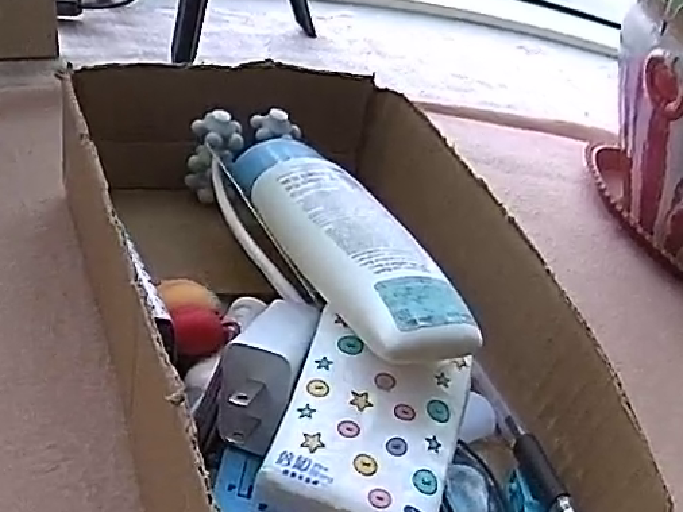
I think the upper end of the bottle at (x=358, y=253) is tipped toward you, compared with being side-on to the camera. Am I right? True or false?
False

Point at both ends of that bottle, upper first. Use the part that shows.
(x=246, y=145) and (x=460, y=371)

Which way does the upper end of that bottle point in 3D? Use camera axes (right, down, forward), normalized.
[-0.46, -0.45, 0.77]

